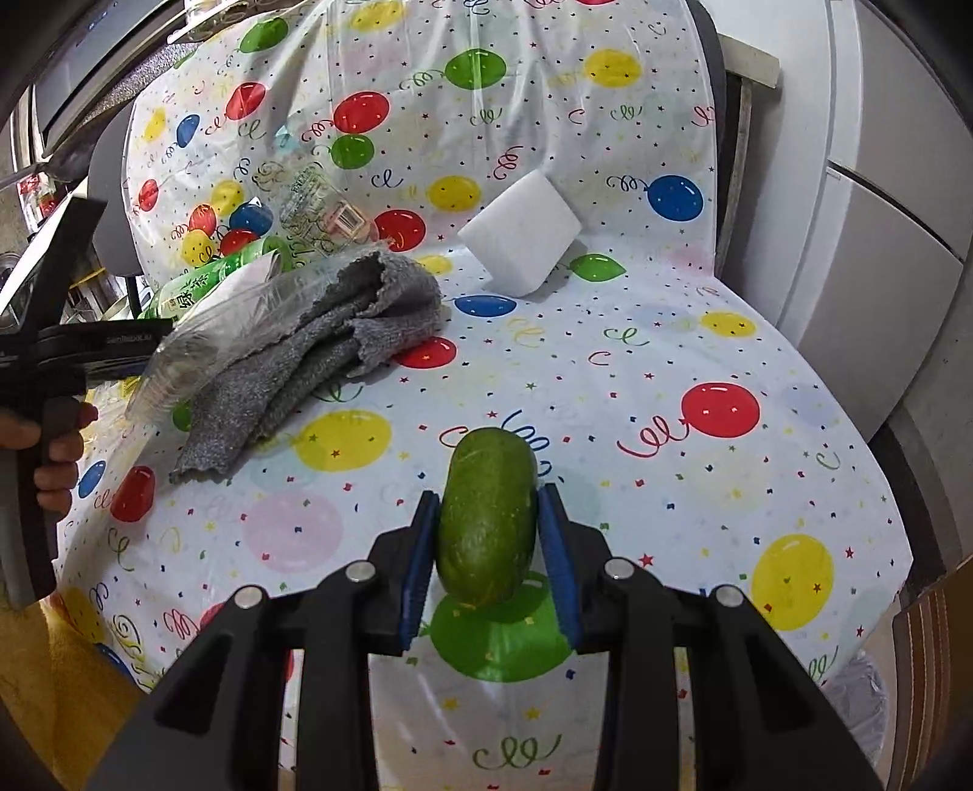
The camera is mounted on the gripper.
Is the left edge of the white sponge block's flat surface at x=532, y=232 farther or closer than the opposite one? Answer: closer
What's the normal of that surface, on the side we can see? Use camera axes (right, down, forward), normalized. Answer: [0.58, -0.02, -0.81]
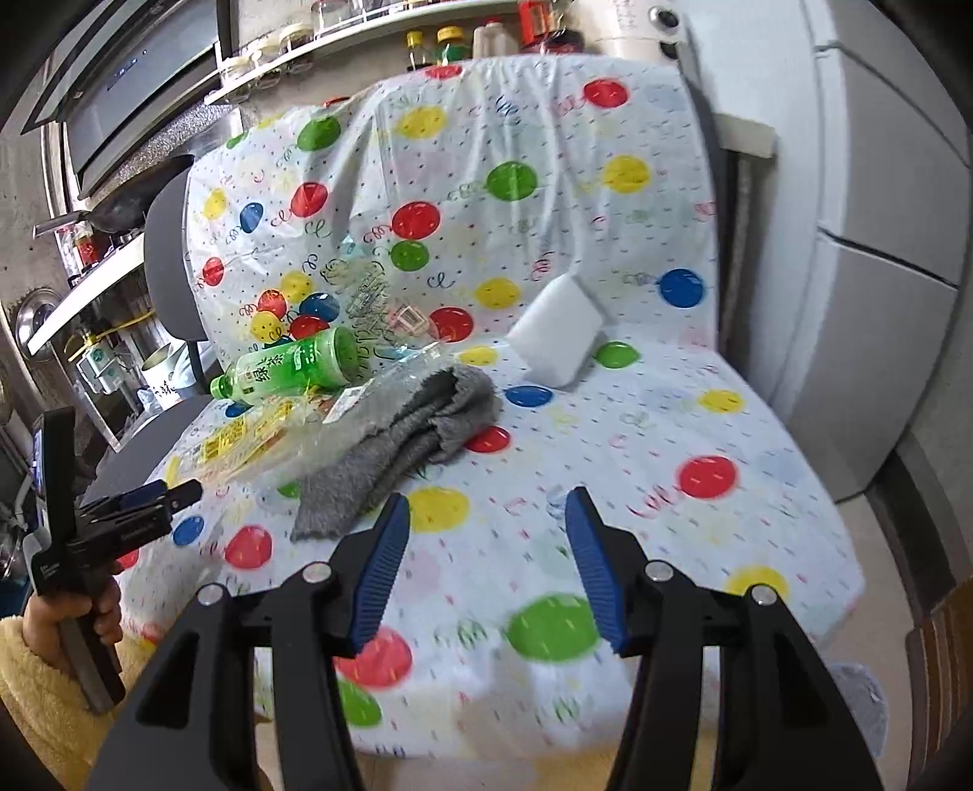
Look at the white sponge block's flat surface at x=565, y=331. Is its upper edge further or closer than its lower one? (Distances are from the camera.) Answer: further
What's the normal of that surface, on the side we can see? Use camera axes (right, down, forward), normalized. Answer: [0.52, -0.14, -0.84]
